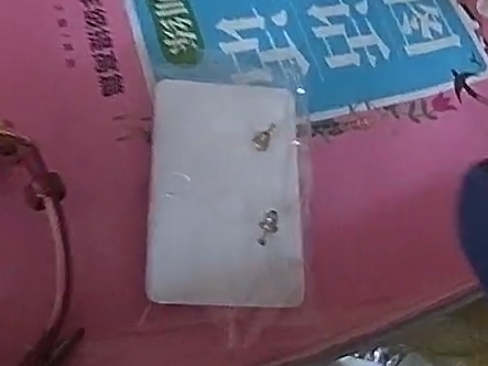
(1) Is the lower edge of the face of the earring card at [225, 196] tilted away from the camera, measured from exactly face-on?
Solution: No
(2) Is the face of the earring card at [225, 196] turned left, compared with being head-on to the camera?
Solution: No
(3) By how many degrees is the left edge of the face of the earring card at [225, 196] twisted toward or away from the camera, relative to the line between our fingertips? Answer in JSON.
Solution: {"direction": "toward", "degrees": 7}
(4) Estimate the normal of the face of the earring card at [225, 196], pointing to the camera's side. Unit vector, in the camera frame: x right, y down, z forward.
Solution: [0.20, -0.37, -0.91]
